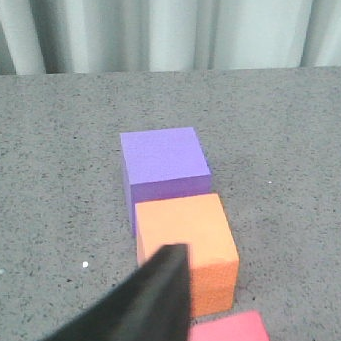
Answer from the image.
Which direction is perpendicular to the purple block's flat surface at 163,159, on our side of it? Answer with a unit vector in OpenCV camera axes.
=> x=0.00, y=-0.73, z=-0.68
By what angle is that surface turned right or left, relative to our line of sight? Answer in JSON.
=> {"direction": "left", "degrees": 1}
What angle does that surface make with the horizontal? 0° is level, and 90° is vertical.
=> 0°
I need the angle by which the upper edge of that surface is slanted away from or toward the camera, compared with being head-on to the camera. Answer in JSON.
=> {"direction": "away", "degrees": 48}
